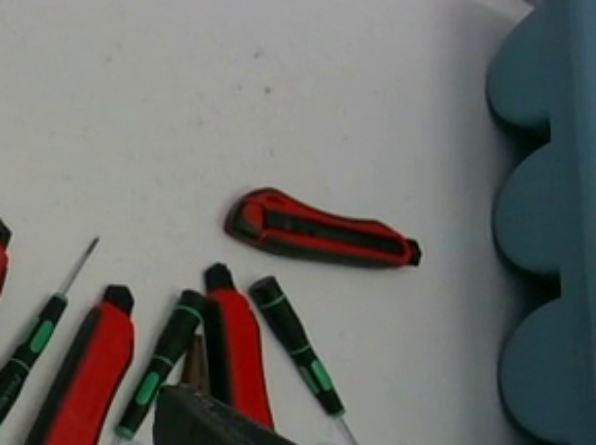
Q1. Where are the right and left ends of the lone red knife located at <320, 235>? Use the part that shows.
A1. <421, 258> and <227, 213>

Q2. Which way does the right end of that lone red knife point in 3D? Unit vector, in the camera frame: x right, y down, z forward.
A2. [0.72, 0.20, 0.67]

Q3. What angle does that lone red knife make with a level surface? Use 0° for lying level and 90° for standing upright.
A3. 0 deg.

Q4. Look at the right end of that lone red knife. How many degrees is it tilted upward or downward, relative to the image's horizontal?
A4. Downward by 13 deg.

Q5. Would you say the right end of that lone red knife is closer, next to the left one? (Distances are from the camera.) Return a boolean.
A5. False

